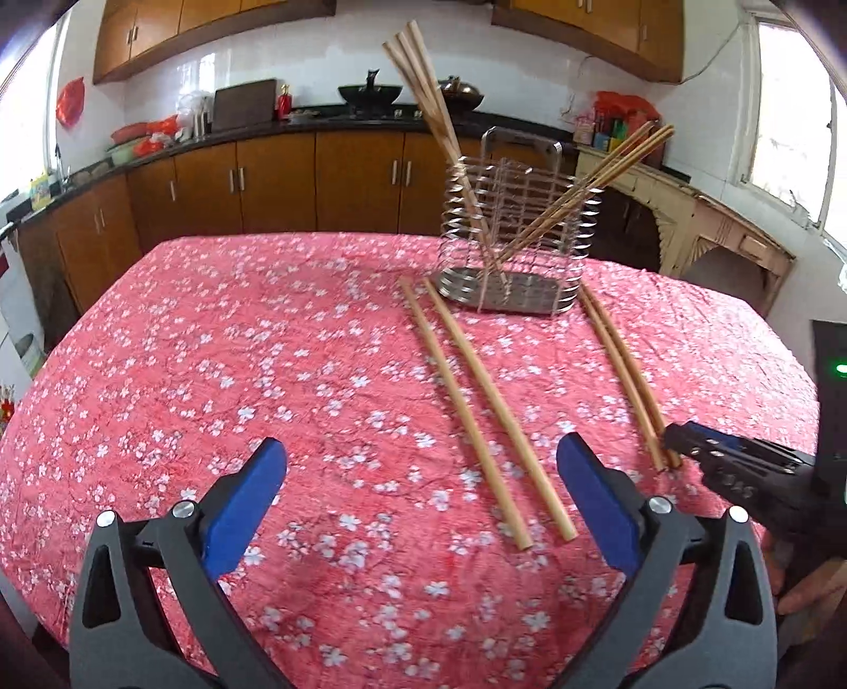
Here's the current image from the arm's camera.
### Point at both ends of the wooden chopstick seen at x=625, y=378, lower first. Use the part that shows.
x=662, y=470 and x=578, y=290

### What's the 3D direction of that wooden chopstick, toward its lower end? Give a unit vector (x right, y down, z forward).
(-0.08, 0.63, -0.77)

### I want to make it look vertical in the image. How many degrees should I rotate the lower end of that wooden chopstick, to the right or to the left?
turn it to the left by 25°

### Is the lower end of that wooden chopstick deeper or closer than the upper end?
closer

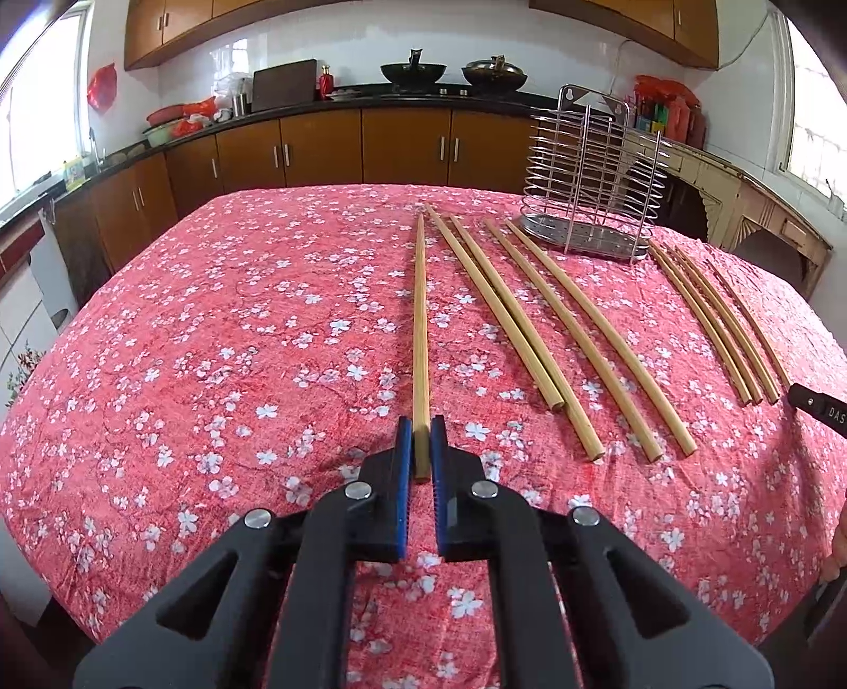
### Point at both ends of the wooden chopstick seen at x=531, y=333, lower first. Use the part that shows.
x=599, y=457 and x=450, y=216

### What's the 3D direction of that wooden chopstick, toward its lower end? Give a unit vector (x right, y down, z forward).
(0.18, 0.66, -0.73)

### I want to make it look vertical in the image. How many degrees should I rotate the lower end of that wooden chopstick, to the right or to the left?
turn it to the left by 32°

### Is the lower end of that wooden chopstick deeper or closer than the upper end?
closer

